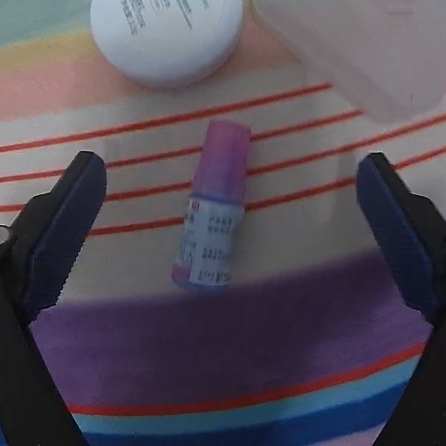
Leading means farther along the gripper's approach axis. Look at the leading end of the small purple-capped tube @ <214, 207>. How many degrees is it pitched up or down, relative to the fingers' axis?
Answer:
up by 56 degrees
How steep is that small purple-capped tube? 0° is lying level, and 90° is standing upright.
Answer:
2 degrees
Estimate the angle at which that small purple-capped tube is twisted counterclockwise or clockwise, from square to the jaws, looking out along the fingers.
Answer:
clockwise by 11 degrees
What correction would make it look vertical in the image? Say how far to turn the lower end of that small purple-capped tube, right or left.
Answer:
turn it right by 10 degrees
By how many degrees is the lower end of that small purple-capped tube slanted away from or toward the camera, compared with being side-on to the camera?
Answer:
away by 4 degrees
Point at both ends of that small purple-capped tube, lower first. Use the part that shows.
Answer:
<198, 292> and <228, 120>
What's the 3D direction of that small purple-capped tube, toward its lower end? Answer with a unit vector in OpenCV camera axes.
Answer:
x=-0.17, y=0.98, z=0.11
